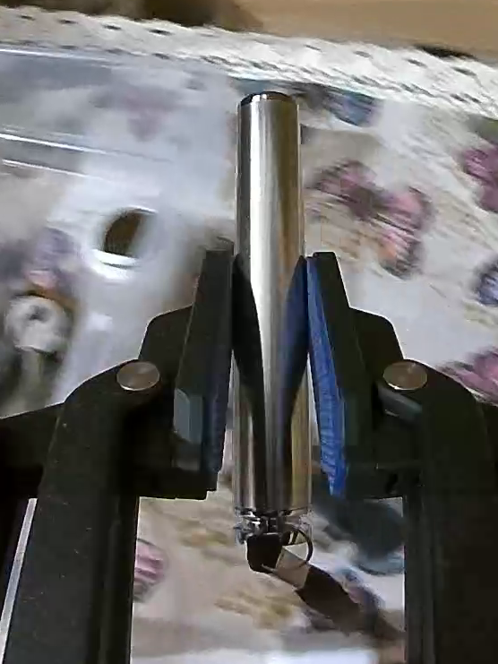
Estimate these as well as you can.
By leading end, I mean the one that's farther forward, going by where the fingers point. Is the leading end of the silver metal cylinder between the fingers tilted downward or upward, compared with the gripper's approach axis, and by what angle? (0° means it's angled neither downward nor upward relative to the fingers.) 49 degrees up.
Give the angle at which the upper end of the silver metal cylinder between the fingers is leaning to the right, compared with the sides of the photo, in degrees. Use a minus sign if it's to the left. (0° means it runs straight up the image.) 0
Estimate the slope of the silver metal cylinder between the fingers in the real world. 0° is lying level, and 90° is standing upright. 20 degrees.
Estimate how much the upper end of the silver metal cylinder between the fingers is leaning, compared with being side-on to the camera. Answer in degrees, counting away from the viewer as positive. 9
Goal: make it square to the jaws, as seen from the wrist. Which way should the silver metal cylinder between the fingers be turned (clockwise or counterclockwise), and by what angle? 0 degrees.
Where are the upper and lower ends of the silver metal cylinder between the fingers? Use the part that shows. (x=268, y=92) and (x=271, y=537)
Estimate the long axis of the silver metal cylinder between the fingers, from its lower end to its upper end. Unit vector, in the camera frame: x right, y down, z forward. (0.00, -0.99, 0.10)
